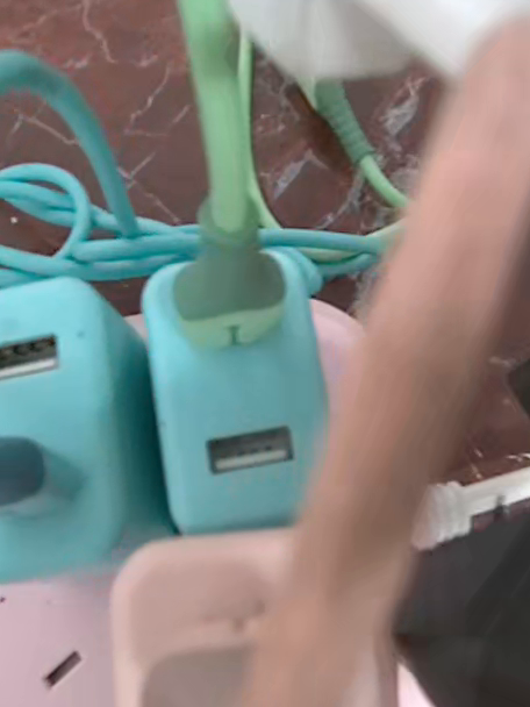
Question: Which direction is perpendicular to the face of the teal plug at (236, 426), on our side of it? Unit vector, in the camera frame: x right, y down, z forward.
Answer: (0.03, -0.19, -0.98)

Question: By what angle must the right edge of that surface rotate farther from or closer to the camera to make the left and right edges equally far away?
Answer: 0°

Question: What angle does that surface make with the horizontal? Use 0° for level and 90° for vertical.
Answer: 3°

